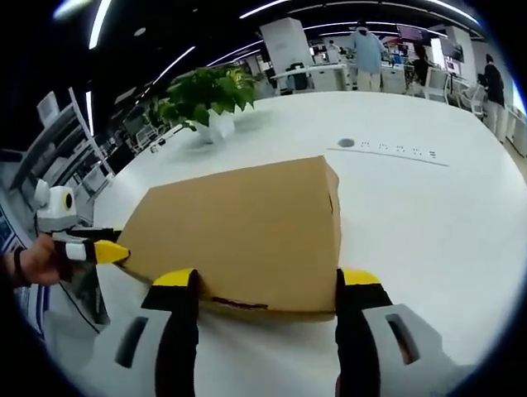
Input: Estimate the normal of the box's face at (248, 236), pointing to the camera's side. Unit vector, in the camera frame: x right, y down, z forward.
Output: (-0.32, -0.66, -0.68)
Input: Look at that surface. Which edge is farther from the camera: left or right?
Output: Left
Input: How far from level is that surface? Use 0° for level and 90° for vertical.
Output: 3°
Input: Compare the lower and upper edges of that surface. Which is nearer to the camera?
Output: Lower
